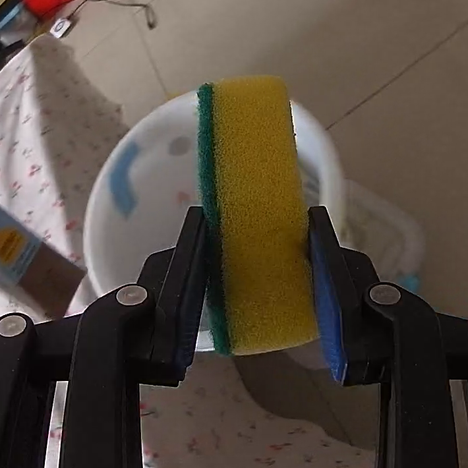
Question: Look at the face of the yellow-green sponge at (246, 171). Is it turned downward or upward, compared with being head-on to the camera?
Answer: Up

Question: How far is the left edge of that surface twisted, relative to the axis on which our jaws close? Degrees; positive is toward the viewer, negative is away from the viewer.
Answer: 1

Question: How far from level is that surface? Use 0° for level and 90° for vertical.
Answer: 24 degrees

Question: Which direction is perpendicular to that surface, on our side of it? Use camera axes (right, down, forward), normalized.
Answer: (-0.03, -0.21, -0.98)

